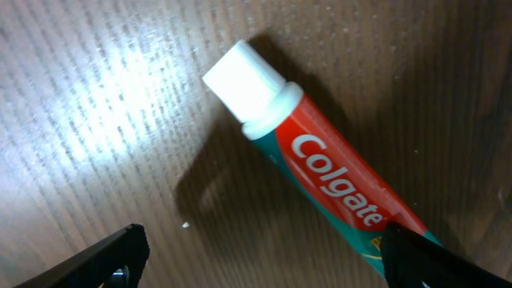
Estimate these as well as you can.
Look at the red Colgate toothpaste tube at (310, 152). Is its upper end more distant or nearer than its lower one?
nearer
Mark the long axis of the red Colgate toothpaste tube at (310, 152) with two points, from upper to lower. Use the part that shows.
(223, 56) and (410, 264)
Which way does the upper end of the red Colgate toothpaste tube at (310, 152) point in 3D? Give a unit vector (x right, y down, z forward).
[-0.67, -0.70, -0.25]
